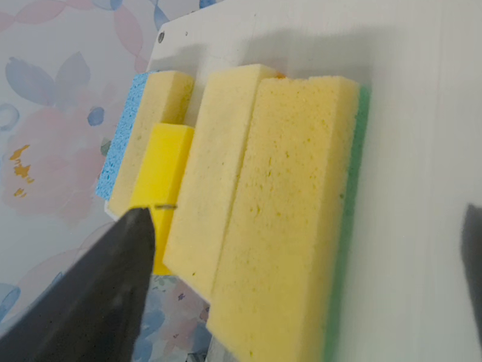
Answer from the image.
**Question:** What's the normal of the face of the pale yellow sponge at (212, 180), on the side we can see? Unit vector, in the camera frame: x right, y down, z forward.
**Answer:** x=-0.84, y=-0.16, z=-0.52

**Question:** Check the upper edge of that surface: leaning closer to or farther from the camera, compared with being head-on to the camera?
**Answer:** Farther

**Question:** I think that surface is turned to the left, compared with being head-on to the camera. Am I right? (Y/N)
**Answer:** Y

